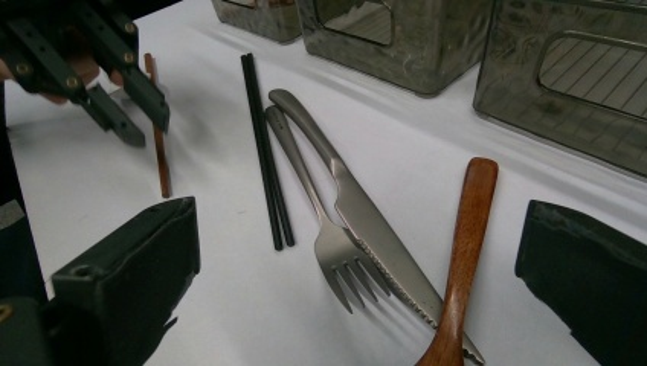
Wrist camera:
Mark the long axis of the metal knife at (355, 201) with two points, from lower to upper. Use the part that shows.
(433, 328) and (282, 83)
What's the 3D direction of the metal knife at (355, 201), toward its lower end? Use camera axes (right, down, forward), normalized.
x=0.36, y=0.65, z=-0.67
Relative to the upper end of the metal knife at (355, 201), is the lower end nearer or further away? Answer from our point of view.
Nearer
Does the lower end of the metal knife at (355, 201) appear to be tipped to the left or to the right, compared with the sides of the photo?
Right
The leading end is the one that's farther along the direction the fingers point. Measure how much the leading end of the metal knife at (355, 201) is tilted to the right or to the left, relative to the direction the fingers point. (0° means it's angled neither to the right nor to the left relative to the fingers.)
Left by 23 deg
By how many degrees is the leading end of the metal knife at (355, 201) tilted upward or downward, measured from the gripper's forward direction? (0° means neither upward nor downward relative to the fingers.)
Up by 27 deg
